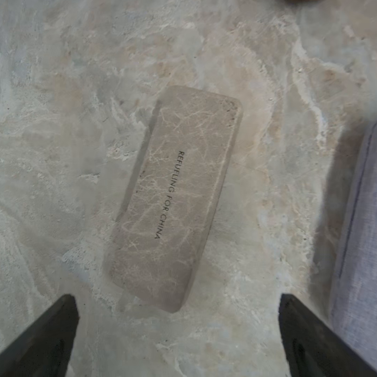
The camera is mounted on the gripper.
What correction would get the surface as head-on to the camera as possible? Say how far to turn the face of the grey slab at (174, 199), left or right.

Turn it right by 16°

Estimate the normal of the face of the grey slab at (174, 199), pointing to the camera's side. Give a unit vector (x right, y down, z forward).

x=-0.22, y=-0.07, z=-0.97

